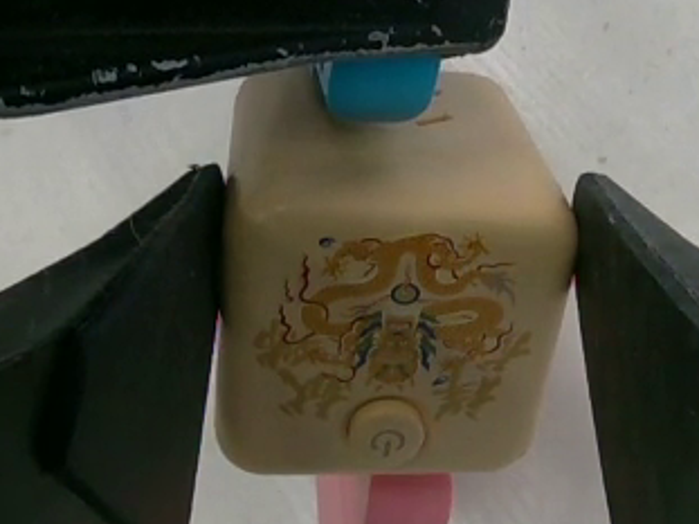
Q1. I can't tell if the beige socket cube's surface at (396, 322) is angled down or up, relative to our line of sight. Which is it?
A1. Down.

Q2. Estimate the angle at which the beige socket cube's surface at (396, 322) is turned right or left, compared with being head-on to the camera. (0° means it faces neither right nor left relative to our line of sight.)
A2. 6° right.

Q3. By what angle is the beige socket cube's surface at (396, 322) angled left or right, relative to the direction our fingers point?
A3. 6° right.

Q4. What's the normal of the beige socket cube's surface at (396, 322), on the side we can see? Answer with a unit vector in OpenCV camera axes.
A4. [0.03, 0.51, -0.86]

